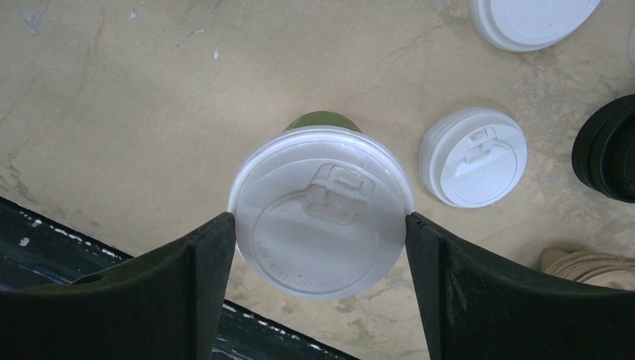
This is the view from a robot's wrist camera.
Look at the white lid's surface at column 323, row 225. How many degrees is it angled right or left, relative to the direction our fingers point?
Left by 3°.
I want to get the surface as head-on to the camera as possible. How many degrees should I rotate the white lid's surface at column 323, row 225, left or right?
Turn it right by 4°.
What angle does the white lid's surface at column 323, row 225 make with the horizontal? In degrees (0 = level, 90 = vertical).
2°.
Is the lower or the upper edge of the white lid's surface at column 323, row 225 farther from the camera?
Lower.
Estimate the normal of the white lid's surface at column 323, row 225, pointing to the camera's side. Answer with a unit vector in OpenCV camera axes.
[-0.07, 0.37, -0.93]
